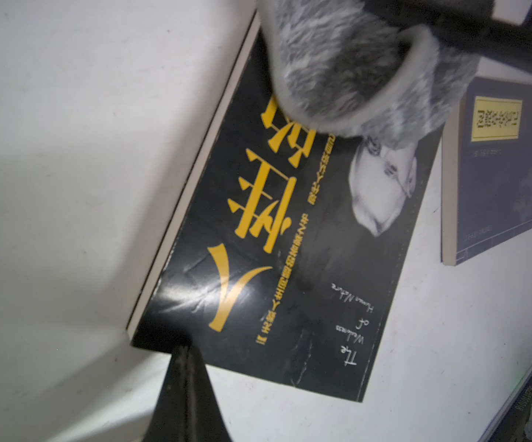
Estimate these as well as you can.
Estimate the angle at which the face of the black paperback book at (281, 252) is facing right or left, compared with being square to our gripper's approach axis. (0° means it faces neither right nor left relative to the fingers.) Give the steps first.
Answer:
Normal (right, down, forward): (0.65, 0.07, -0.76)
Fingers: (-0.26, -0.46, 0.85)
Result: 25° right
